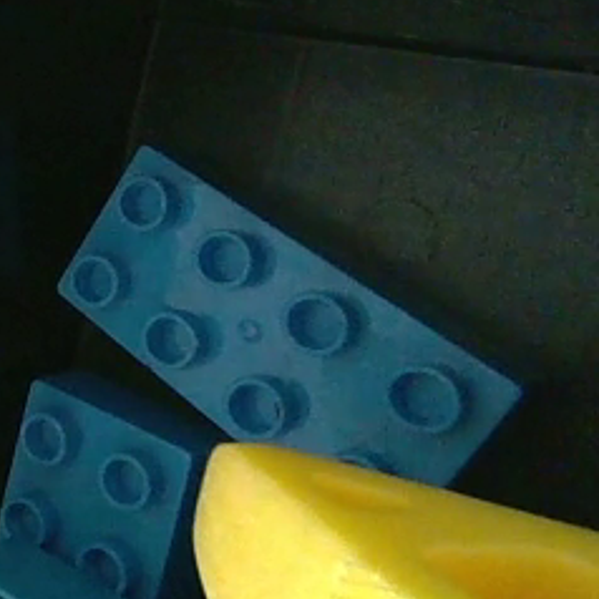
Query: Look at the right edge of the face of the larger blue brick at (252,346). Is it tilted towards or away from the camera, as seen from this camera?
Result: Towards.
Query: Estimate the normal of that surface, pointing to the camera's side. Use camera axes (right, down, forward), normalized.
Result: x=-0.34, y=0.01, z=-0.94
